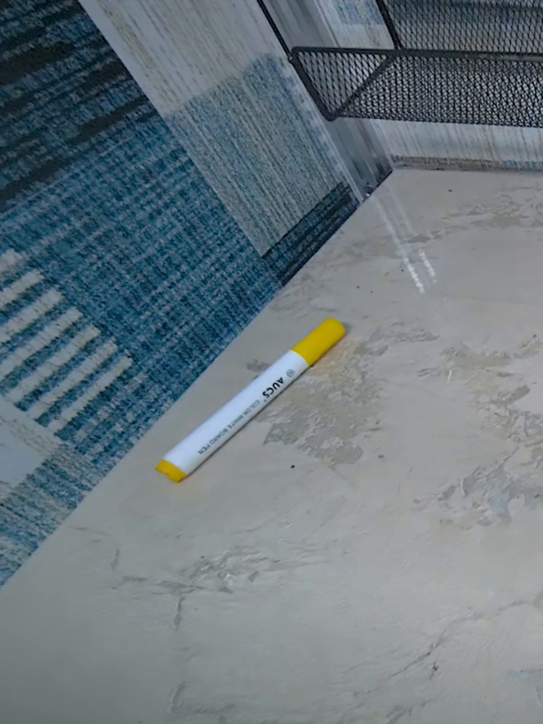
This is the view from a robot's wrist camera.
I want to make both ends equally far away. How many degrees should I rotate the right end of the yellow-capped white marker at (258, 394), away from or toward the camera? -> turn it 15° toward the camera
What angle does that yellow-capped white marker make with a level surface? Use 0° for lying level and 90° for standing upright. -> 1°
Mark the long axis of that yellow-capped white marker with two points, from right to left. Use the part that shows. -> (341, 323) and (164, 475)
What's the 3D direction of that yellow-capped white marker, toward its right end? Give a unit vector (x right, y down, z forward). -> [0.68, -0.67, 0.30]
